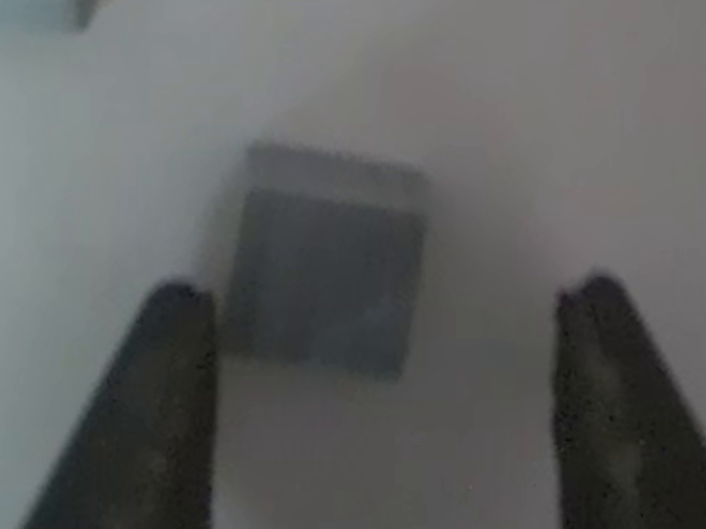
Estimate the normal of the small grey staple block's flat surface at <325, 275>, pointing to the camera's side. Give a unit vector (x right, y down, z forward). (0.03, 0.42, -0.91)
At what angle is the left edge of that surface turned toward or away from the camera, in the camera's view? toward the camera by 1°
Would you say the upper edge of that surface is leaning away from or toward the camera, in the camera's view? toward the camera
